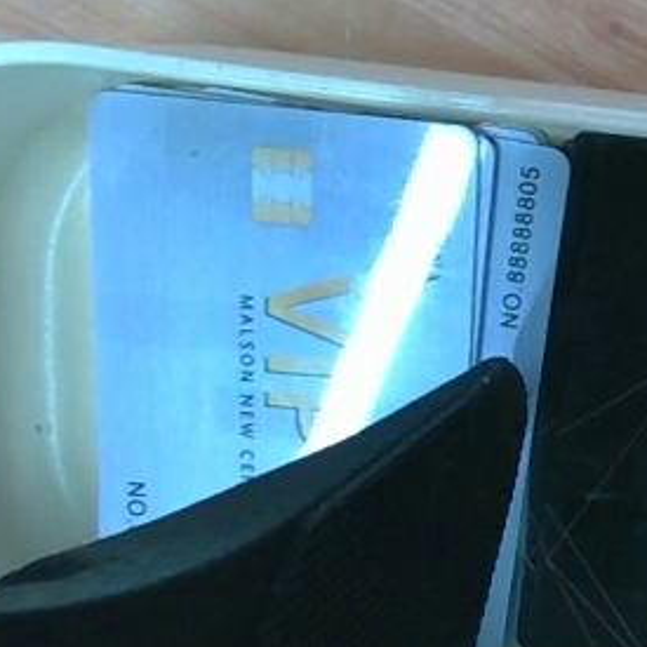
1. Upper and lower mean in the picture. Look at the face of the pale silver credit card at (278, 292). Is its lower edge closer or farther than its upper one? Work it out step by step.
Normal (right, down, forward): [-0.38, 0.23, -0.89]
Result: Farther
